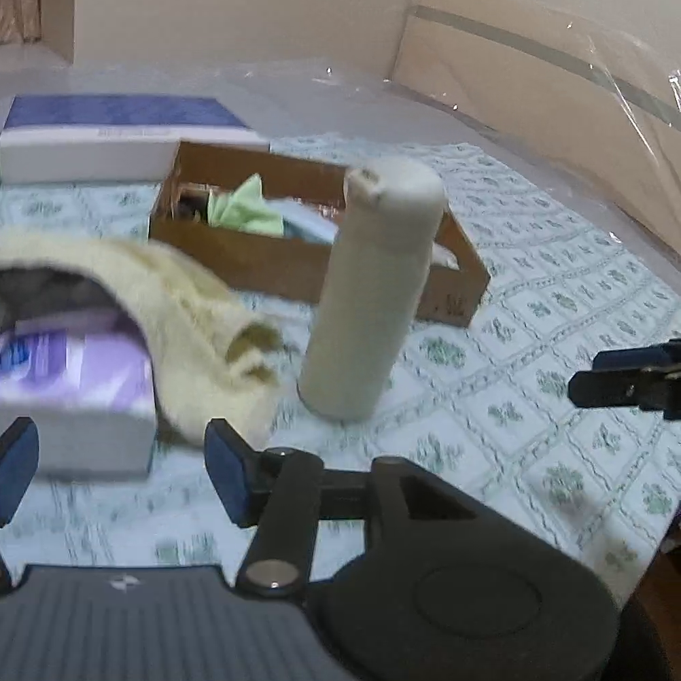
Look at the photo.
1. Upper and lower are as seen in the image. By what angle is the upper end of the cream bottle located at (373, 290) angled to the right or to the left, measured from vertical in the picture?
to the right by 16°
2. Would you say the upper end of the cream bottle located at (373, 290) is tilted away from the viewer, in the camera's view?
no
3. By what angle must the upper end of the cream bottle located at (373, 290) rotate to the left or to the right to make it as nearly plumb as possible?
turn it to the right by 4°
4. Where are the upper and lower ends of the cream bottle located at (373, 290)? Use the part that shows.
(405, 156) and (329, 421)
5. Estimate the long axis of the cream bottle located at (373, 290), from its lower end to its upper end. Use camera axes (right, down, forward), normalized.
[0.24, -0.79, -0.56]
